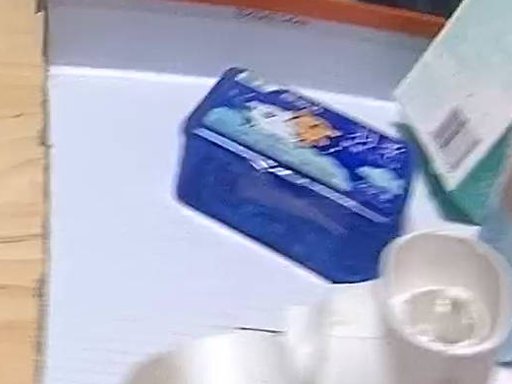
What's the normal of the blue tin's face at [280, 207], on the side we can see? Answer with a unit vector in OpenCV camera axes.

[-0.29, 0.47, -0.83]

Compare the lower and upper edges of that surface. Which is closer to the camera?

upper

